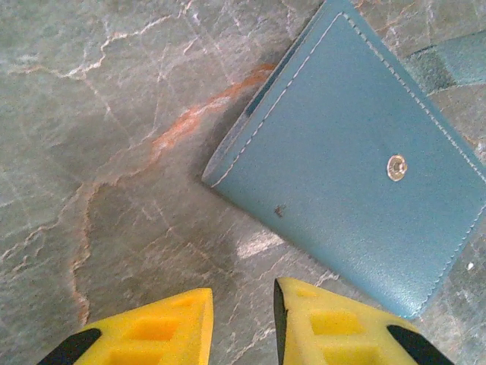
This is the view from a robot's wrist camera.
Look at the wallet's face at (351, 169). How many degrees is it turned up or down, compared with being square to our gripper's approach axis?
15 degrees up
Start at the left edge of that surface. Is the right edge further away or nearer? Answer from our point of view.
further away
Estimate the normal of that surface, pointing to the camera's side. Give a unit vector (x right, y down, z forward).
(0.31, 0.17, -0.94)
